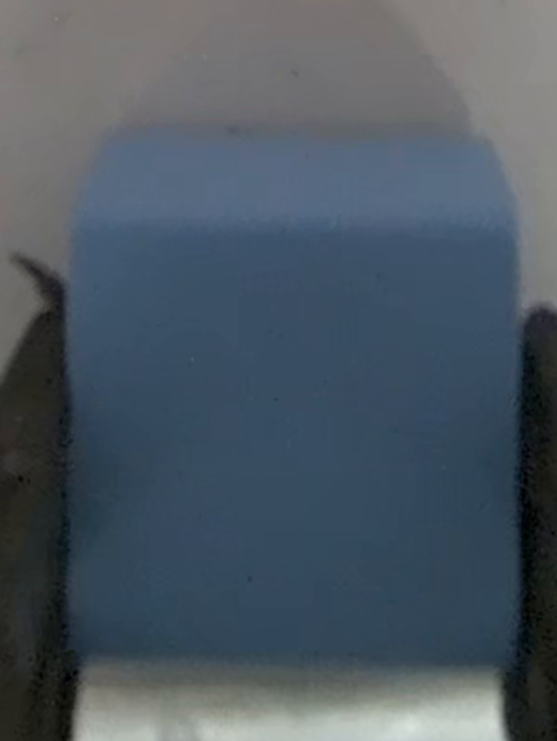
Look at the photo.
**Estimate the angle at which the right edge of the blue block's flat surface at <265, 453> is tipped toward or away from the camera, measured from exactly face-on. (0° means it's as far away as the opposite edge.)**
3° toward

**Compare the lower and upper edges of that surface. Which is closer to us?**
upper

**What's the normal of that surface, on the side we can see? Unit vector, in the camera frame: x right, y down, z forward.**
[-0.04, 0.42, -0.91]

